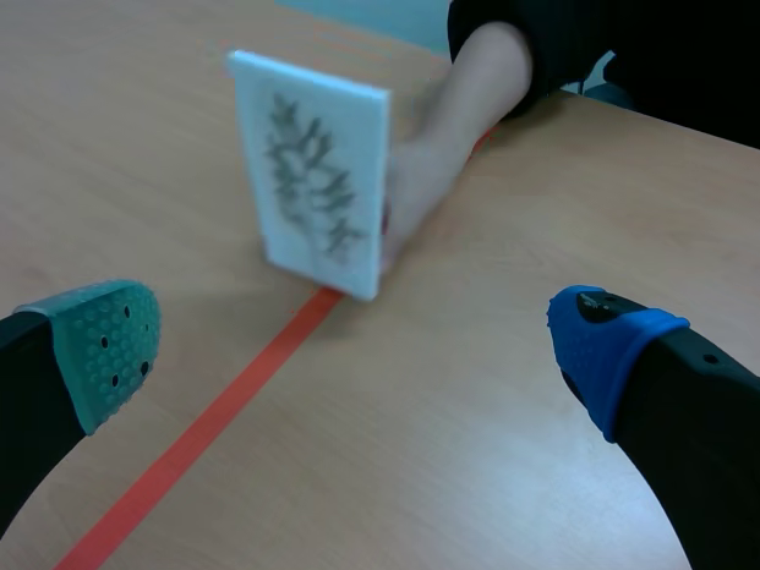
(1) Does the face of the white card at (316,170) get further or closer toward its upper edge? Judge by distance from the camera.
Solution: Closer.
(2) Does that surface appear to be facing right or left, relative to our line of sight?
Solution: Left.
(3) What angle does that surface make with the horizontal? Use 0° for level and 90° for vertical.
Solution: 84°.
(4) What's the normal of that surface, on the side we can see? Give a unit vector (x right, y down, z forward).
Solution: x=-0.42, y=0.64, z=-0.64
